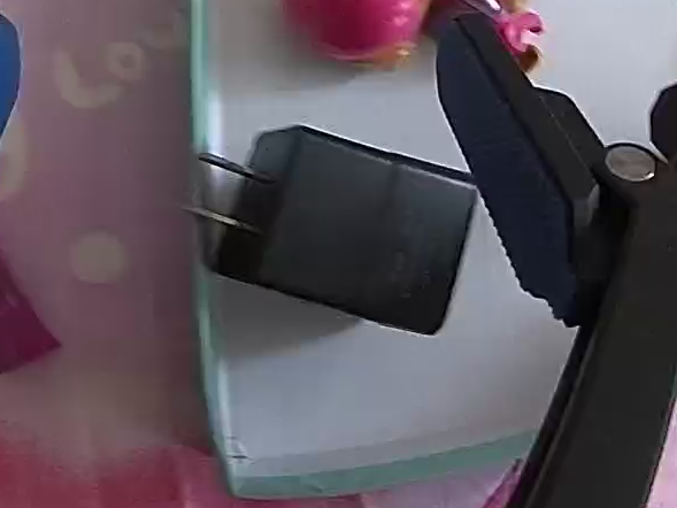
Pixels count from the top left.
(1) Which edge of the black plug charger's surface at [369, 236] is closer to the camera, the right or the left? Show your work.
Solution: Normal (right, down, forward): [0.33, 0.09, -0.94]
Result: left
